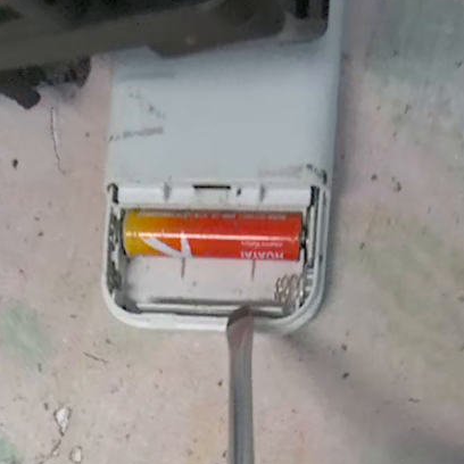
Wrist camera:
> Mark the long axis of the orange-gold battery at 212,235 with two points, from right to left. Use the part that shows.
302,239 and 122,232
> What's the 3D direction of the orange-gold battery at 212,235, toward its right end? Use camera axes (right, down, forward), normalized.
(0.97, 0.03, -0.24)
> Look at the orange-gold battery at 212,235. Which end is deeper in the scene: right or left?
left
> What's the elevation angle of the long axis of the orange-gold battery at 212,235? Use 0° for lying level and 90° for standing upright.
3°
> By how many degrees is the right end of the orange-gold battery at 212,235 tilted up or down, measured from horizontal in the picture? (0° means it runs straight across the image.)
down by 2°
